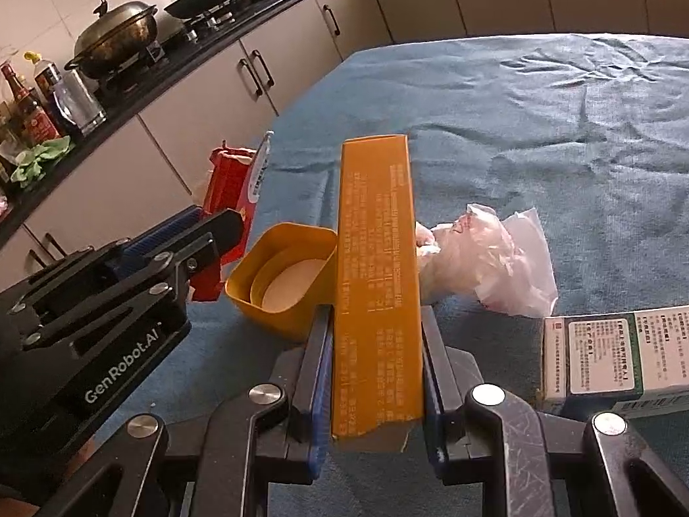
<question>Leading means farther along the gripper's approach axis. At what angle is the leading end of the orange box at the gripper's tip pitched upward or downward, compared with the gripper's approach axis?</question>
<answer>36 degrees upward</answer>
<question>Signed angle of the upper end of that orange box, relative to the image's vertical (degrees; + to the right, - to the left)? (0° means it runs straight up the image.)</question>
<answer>-1</answer>
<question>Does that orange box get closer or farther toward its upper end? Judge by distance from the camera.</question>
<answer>farther</answer>
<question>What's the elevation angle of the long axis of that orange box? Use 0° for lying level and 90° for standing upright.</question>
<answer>10 degrees</answer>
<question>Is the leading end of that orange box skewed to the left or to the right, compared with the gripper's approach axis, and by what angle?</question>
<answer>0 degrees</answer>
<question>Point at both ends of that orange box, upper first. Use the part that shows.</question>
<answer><375, 134> and <380, 451></answer>
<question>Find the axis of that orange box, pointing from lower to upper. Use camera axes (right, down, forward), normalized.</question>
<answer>(0.04, -0.84, 0.54)</answer>
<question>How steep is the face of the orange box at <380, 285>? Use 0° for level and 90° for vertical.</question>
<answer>15 degrees</answer>
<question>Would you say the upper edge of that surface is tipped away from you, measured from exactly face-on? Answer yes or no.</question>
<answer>yes</answer>
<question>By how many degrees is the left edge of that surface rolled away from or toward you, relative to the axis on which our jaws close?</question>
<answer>8 degrees away from me</answer>
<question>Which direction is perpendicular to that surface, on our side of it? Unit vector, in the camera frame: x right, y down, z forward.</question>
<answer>(-0.19, -0.53, -0.82)</answer>
